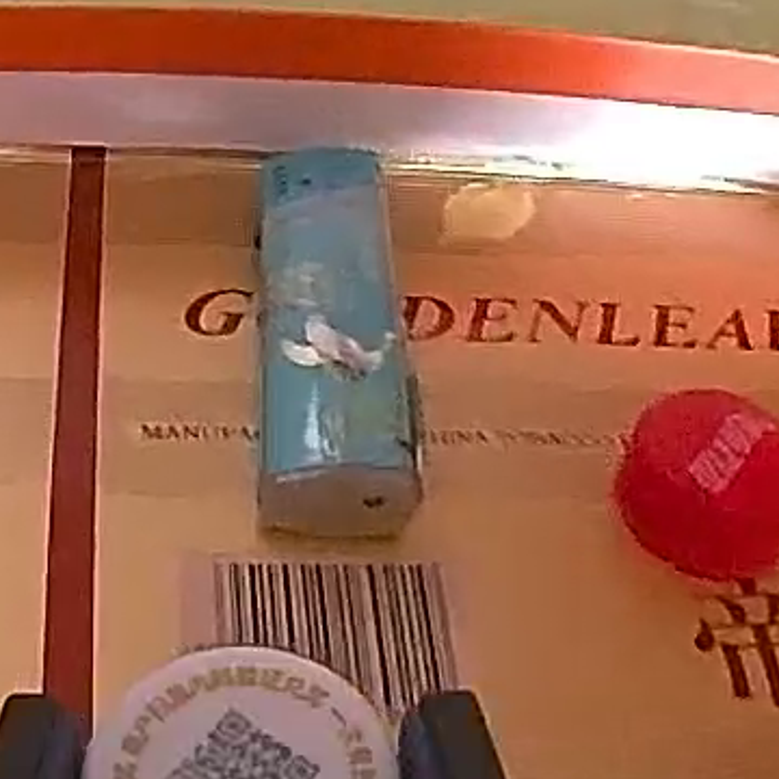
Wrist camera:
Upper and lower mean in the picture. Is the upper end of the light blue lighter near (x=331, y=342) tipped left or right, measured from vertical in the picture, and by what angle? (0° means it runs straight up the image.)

left by 3 degrees

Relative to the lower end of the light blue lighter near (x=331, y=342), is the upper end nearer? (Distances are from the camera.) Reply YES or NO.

NO

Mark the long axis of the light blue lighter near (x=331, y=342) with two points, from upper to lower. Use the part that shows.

(x=321, y=147) and (x=340, y=538)

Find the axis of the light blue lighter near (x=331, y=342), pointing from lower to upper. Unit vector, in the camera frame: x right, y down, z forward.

x=-0.06, y=-0.71, z=0.70

